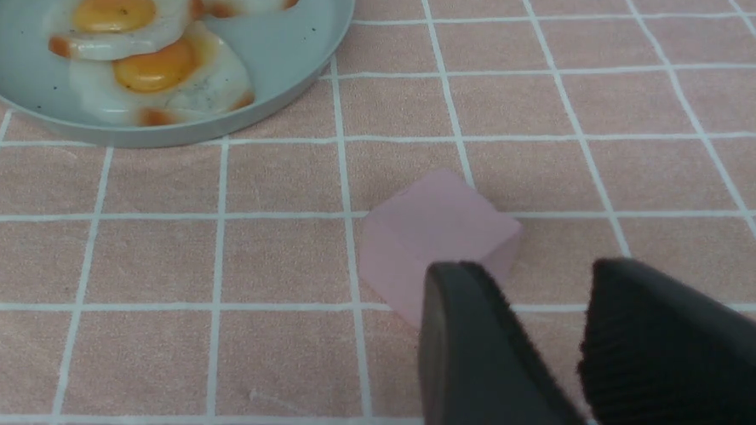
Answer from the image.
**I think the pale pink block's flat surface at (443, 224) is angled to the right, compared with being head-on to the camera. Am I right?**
Yes.

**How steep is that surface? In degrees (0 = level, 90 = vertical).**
0 degrees.

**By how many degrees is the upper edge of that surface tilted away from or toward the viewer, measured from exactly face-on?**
40 degrees away.

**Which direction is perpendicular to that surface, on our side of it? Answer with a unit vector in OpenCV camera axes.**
[0.10, -0.64, -0.76]

